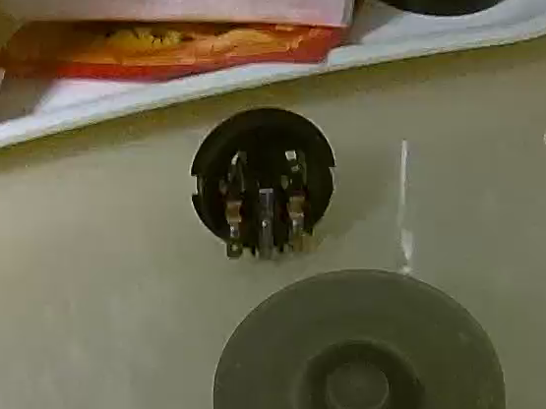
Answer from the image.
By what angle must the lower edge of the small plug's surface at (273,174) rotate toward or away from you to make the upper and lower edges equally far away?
Turn it 13 deg toward me
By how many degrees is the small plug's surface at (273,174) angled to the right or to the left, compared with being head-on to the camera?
5 deg right
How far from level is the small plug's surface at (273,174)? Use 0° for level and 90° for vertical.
57 deg
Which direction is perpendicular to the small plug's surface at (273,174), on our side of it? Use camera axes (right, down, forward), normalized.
(0.09, 0.26, -0.96)
